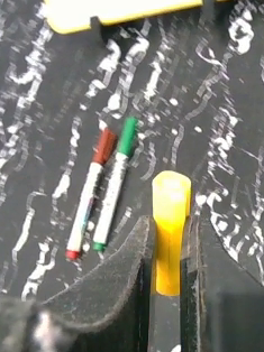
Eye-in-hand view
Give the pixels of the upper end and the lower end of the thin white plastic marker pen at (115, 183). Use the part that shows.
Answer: (132, 117) and (97, 250)
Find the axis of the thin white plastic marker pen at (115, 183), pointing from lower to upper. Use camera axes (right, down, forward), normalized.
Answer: [0.23, -0.94, 0.26]
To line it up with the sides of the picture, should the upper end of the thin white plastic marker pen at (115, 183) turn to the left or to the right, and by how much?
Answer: Turn it left by 15 degrees.
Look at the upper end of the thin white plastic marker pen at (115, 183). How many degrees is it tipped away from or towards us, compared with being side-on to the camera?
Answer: Away by 14 degrees.
